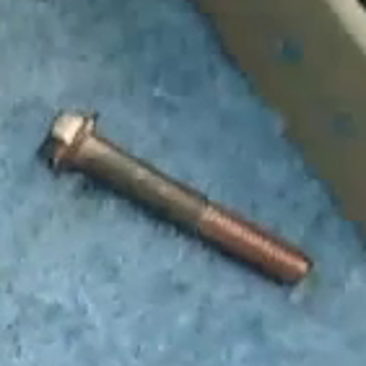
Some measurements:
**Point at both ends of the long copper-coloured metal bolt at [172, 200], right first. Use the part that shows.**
[306, 275] and [48, 130]

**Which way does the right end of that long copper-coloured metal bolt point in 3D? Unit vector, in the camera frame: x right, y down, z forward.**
[0.84, 0.54, 0.04]

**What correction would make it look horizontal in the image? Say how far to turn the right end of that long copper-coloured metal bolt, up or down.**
turn it 29° up

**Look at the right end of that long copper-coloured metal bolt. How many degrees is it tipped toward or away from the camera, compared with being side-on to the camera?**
2° away from the camera

